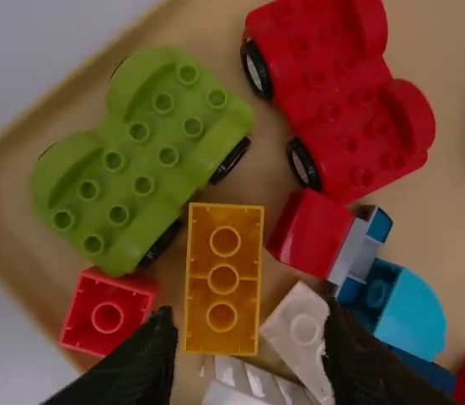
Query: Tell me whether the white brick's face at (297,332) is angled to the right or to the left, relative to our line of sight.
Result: To the left
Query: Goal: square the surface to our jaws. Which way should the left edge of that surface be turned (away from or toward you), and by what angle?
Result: Turn it toward me by 21°
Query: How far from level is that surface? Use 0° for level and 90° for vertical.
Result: 33°
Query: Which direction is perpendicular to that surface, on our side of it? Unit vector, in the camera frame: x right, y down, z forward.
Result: x=-0.41, y=-0.35, z=-0.84
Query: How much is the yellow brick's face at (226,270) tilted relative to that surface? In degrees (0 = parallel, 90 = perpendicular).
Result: 29°
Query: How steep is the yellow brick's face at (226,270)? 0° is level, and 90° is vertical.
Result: 4°
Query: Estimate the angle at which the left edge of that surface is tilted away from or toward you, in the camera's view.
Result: Away from me by 4°
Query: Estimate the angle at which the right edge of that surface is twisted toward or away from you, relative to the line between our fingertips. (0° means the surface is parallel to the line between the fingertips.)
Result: 0°
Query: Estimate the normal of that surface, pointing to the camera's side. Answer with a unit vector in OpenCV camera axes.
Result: x=-0.04, y=-0.04, z=-1.00
